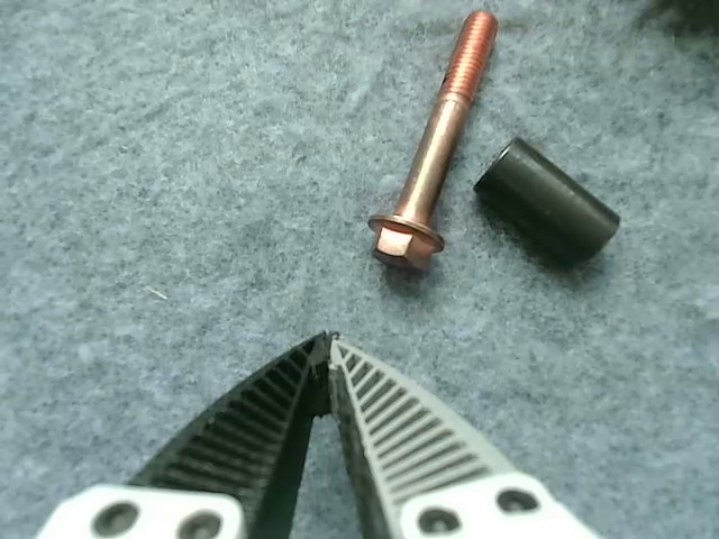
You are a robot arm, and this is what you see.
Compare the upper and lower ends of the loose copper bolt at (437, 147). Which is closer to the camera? the lower end
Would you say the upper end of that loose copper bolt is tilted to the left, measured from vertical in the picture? no
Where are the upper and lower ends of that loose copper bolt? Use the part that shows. (486, 11) and (394, 265)
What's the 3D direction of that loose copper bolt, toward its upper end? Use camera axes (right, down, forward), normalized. [0.34, -0.91, 0.21]
